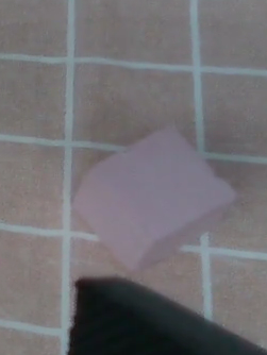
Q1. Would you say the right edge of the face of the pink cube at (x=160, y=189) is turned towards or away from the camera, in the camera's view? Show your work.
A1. Normal (right, down, forward): x=0.19, y=-0.41, z=-0.89
Result: away from the camera

